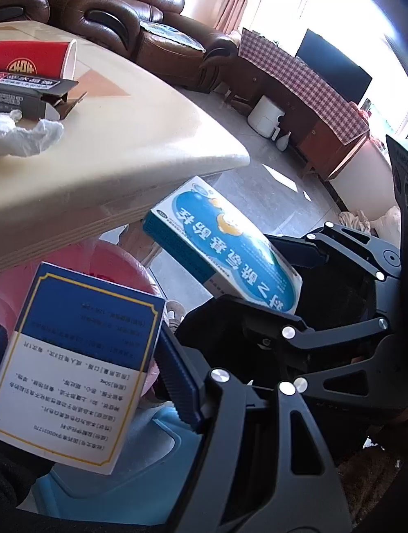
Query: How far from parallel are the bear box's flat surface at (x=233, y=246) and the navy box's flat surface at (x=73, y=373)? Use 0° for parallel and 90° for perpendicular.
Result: 9°
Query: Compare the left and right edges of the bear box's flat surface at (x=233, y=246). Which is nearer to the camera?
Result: left
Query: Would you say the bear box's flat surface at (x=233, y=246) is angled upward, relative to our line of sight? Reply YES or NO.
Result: YES
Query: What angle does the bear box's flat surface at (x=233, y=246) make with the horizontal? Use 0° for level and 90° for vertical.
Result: 6°
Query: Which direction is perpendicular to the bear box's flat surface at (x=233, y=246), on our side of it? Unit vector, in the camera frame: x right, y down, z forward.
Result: (0.46, -0.48, -0.74)
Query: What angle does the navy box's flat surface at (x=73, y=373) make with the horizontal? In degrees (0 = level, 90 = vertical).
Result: 12°
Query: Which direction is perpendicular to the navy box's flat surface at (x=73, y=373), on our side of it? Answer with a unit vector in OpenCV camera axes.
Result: (0.41, -0.37, -0.83)
